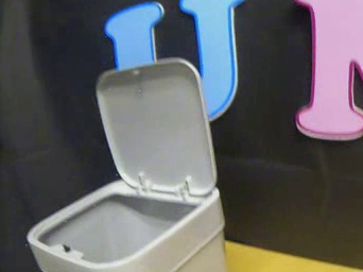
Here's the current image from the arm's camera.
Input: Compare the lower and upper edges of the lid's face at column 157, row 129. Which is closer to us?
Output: The upper edge
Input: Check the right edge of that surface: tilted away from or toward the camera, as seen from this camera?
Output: Toward the camera
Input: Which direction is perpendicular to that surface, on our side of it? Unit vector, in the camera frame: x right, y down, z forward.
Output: [-0.64, 0.28, -0.71]
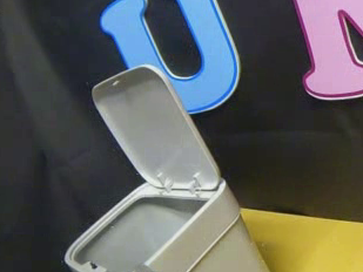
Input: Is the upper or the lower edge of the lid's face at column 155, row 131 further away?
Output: The lower edge
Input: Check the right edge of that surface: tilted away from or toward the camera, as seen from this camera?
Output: Toward the camera
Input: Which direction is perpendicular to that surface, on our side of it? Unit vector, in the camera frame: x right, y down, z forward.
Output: [-0.68, 0.53, -0.50]
